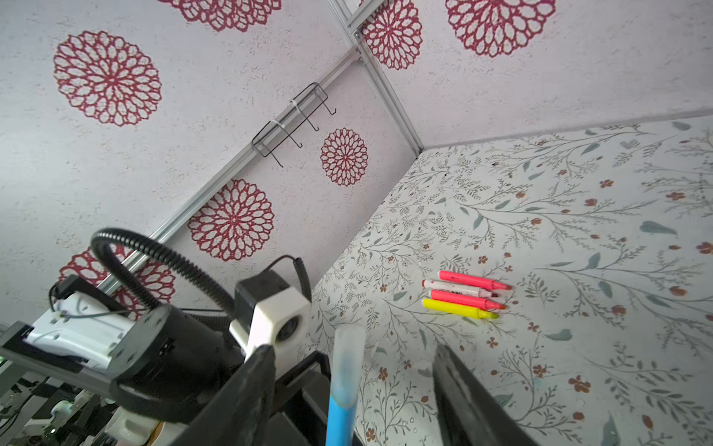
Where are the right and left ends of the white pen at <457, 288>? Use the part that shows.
<496, 295> and <422, 282>
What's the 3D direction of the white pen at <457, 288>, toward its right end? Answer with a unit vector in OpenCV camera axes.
[0.67, -0.02, -0.74]
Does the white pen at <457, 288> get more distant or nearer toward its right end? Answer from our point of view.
Nearer
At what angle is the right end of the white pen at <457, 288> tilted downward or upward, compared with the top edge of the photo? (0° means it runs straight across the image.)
Downward by 10°
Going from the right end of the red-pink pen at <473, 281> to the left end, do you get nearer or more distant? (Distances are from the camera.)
More distant
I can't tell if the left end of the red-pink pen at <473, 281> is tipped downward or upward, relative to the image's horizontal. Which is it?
Upward
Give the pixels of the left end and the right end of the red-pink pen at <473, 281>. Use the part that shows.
<438, 274> and <511, 288>
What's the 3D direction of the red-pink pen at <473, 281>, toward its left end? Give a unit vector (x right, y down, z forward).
[-0.63, -0.01, 0.78]
